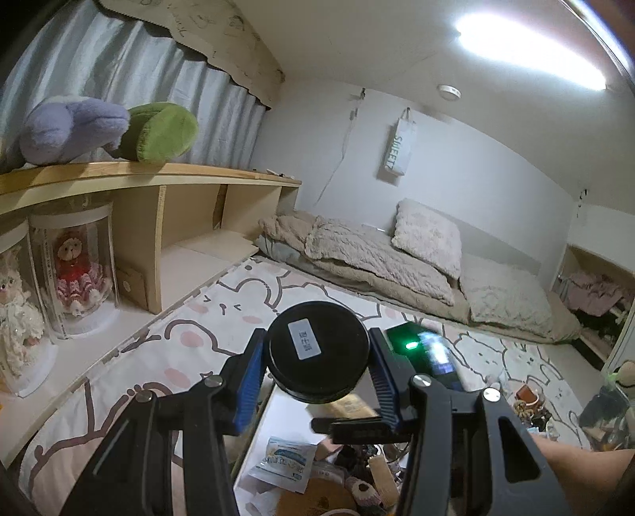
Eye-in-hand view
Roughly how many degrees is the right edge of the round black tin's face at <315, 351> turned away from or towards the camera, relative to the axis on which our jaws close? Towards by 3°
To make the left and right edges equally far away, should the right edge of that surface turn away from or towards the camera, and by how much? Turn it away from the camera by 3°
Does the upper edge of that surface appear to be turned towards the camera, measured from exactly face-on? No
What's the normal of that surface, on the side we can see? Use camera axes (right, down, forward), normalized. (-0.04, -0.69, -0.73)
